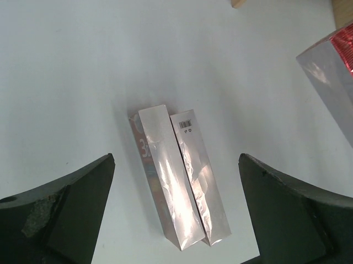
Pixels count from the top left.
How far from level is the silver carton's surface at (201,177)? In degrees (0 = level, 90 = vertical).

1 degree

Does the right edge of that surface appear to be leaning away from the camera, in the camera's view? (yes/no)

yes

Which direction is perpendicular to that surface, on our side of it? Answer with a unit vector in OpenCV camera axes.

x=0.43, y=-0.13, z=-0.89

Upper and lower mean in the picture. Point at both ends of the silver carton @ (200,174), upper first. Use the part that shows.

(181,112) and (221,242)

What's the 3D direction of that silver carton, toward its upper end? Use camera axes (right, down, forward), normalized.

x=-0.30, y=-0.96, z=-0.01

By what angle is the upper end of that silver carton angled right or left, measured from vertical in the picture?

17 degrees left

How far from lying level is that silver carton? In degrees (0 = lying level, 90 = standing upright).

1 degree

